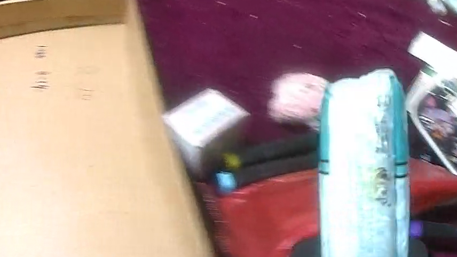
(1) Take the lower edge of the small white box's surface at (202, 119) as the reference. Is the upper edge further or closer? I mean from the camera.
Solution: further
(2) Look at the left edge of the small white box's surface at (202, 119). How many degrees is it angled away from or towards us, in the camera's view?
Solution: towards us by 3 degrees
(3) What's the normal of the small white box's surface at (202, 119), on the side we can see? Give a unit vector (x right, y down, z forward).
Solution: x=0.09, y=-0.68, z=-0.72
